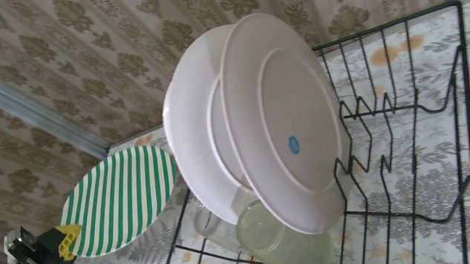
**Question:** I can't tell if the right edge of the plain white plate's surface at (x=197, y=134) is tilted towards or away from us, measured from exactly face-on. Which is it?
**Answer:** Away

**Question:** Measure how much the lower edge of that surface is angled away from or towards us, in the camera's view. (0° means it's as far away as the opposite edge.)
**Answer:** 7° towards

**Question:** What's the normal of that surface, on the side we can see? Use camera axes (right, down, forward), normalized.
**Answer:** [0.51, -0.11, -0.85]

